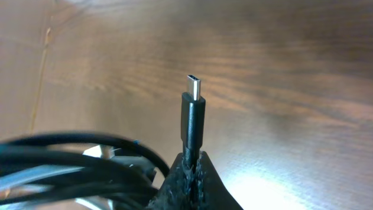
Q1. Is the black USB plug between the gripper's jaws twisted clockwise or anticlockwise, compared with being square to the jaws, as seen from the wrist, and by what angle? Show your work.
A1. Ends: upper <195, 75>; lower <190, 170>
Axis, lower to upper (right, down, forward): x=0.05, y=-1.00, z=-0.05
Fingers: x=0.01, y=-0.43, z=0.90
Result: clockwise by 3 degrees

